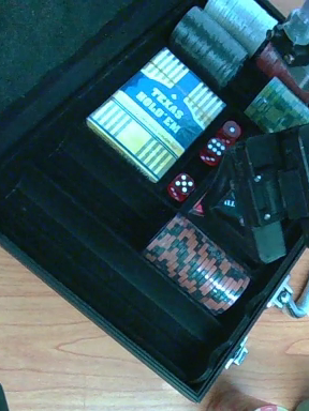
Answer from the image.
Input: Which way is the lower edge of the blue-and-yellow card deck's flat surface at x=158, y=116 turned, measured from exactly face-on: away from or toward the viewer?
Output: Toward.
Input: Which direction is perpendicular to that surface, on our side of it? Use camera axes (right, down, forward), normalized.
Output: (0.26, -0.28, -0.92)
